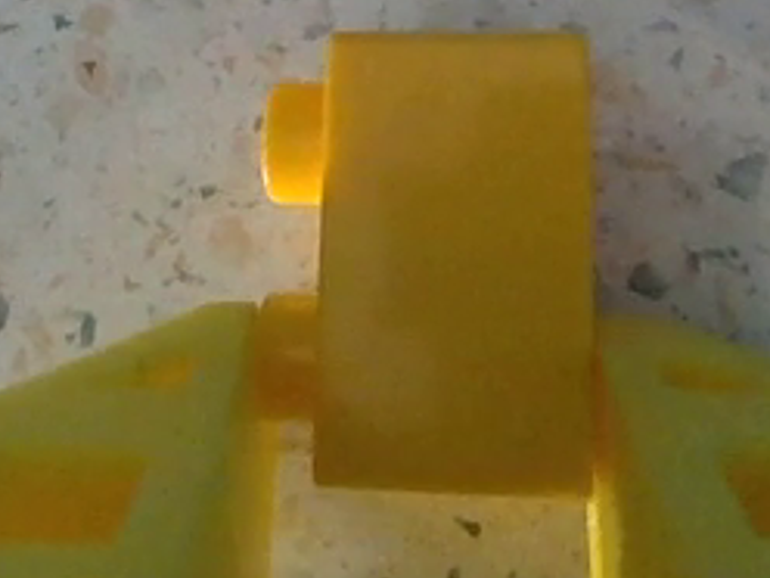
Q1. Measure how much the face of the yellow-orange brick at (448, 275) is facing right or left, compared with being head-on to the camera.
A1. left by 3°

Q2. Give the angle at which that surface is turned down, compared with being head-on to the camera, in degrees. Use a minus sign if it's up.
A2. 2

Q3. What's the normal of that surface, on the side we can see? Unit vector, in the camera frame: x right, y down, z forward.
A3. (-0.09, 0.04, -0.99)

